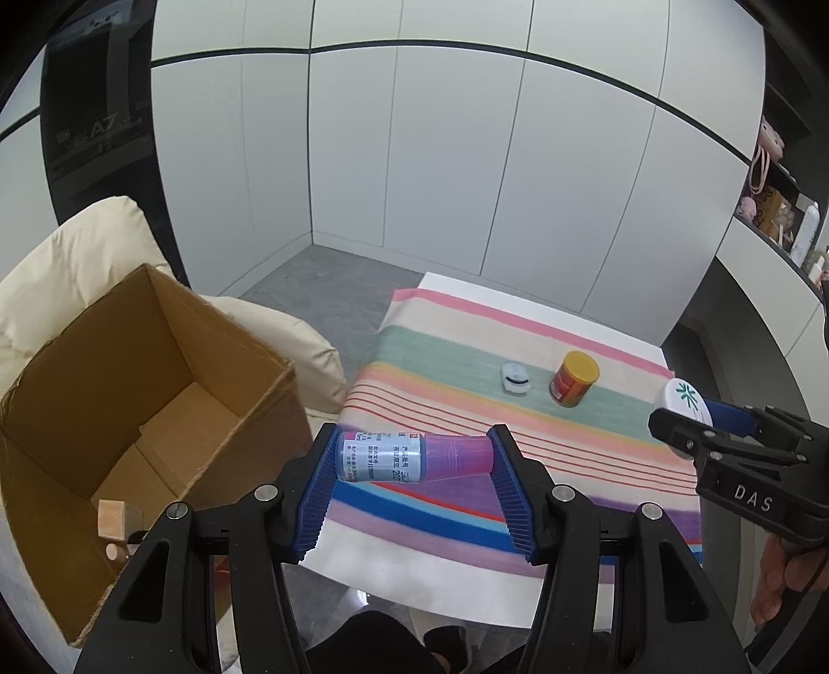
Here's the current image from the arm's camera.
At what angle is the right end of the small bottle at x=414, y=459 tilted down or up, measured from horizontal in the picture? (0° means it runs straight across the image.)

up by 1 degree

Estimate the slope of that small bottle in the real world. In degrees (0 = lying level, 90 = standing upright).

2 degrees

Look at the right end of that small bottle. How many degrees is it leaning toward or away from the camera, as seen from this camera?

away from the camera by 10 degrees

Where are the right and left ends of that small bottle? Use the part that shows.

x=493, y=454 and x=335, y=458

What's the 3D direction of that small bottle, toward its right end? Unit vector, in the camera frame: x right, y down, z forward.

(0.99, 0.04, 0.16)

